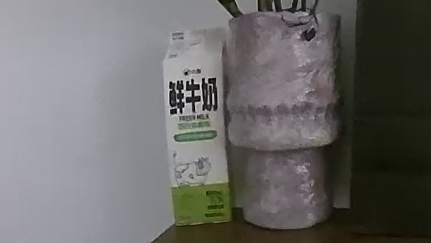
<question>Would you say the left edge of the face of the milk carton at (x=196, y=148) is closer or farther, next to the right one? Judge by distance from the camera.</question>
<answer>Farther.</answer>
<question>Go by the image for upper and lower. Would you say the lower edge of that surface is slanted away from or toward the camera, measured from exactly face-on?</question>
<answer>Away.</answer>
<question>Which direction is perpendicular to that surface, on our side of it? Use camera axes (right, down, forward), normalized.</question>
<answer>(-0.15, 0.10, -0.98)</answer>
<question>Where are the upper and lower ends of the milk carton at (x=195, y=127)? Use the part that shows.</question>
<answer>(x=194, y=30) and (x=202, y=224)</answer>
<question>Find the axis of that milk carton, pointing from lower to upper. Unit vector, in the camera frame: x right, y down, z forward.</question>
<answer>(-0.05, -0.99, -0.08)</answer>
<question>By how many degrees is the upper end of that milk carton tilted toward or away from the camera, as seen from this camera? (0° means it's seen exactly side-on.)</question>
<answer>6° toward.</answer>
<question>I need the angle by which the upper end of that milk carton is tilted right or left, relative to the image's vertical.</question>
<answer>2° left.</answer>
